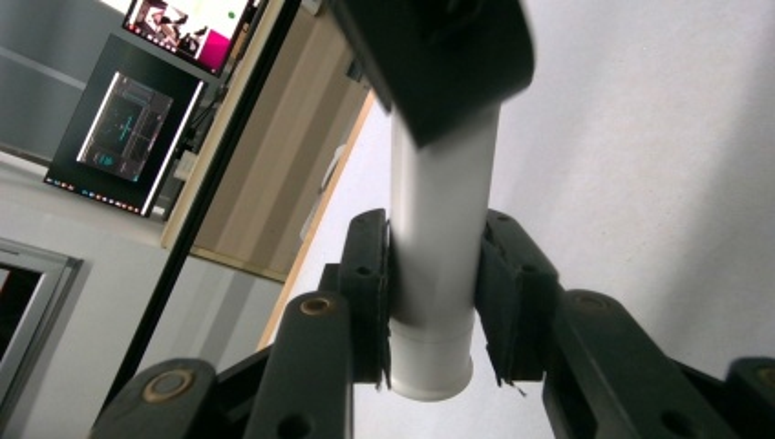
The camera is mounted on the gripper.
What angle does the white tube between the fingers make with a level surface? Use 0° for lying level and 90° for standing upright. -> 27 degrees
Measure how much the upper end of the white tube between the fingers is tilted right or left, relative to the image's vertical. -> right by 5 degrees
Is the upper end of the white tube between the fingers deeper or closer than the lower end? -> closer
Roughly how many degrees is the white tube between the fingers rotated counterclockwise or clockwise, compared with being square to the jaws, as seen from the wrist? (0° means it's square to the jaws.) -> clockwise by 2 degrees
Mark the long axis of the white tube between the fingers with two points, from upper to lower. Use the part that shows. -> (451, 105) and (423, 399)
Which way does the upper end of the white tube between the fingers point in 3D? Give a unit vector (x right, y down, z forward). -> (0.04, -0.94, -0.33)
